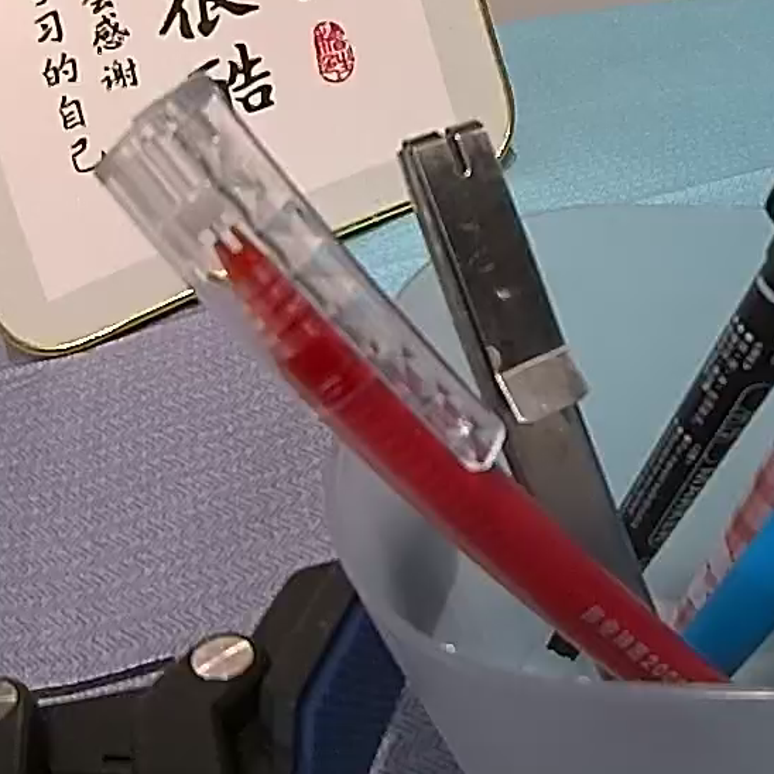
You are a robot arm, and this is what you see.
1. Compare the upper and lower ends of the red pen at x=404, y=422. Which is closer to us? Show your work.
Ends: lower x=699, y=703; upper x=146, y=109
Axis, upper to lower (right, down, forward): x=0.62, y=0.68, z=0.39
Result: Upper
